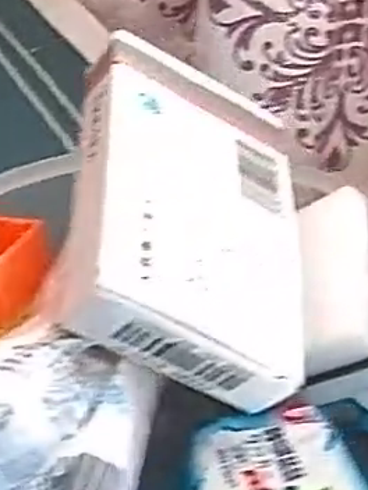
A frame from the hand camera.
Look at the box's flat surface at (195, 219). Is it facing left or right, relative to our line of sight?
right
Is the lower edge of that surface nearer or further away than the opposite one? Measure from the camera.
nearer
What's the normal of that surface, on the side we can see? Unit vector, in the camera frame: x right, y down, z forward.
[0.56, -0.54, -0.63]
